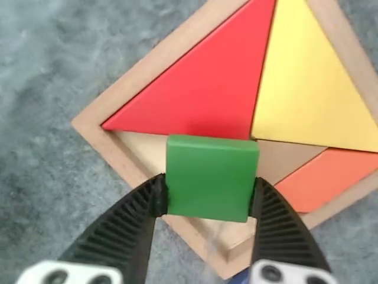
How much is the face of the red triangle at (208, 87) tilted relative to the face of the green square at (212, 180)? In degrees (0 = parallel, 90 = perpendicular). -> 6 degrees
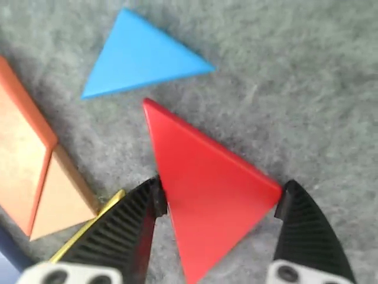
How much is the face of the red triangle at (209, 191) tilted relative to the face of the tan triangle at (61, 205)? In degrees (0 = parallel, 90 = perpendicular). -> 4 degrees
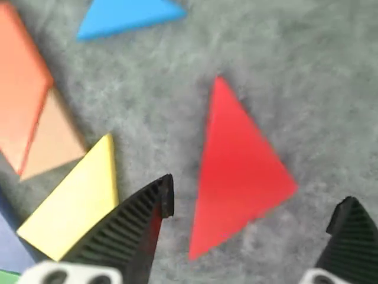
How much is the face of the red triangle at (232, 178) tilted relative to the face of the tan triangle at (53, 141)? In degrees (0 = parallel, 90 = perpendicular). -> 2 degrees
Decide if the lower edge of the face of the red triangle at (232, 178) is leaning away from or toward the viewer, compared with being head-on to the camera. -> away from the viewer
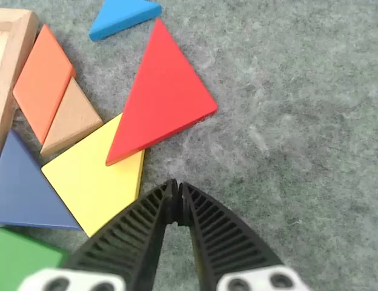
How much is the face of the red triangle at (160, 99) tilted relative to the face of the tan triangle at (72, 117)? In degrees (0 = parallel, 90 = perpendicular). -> 5 degrees
